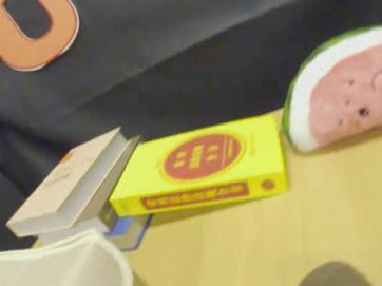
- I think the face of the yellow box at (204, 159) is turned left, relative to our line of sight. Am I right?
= yes
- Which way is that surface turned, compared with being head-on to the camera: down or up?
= up
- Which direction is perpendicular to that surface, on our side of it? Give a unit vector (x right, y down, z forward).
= [-0.32, -0.83, -0.46]
